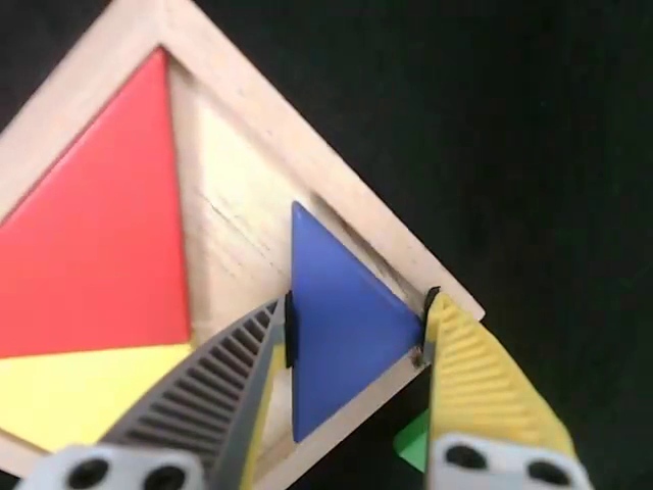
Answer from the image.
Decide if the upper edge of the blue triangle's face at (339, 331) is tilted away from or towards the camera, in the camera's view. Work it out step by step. Normal (right, down, forward): x=0.04, y=0.35, z=-0.94
Result: towards
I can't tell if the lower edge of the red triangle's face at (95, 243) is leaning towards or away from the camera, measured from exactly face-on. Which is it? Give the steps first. Normal (right, down, forward): x=0.23, y=0.36, z=-0.90
Result: away
